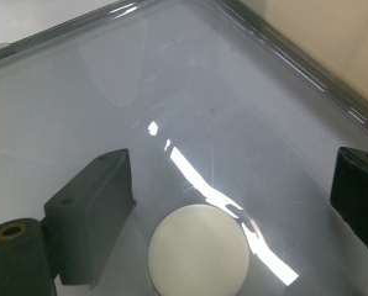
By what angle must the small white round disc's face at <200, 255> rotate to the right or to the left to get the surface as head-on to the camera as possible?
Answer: turn it to the right by 1 deg
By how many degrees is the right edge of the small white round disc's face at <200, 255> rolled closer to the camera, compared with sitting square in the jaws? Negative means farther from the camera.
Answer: 0
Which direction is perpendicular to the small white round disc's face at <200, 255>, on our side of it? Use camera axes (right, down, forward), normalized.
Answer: x=-0.07, y=-0.47, z=-0.88
